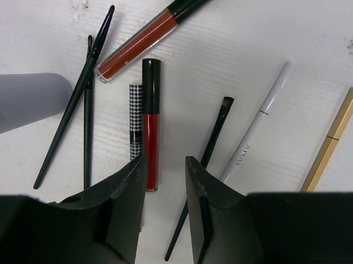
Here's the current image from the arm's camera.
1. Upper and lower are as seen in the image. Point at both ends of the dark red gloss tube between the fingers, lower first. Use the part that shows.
<153, 192> and <150, 59>
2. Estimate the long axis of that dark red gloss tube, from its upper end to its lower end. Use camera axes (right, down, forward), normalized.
[-0.01, 0.95, 0.31]
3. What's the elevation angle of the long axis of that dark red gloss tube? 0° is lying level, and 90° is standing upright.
2°
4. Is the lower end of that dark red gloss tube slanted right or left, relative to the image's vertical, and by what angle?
1° right
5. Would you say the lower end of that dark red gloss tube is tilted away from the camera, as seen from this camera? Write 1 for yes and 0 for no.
1
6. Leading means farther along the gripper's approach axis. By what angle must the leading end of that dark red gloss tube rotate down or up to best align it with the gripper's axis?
turn it 58° down
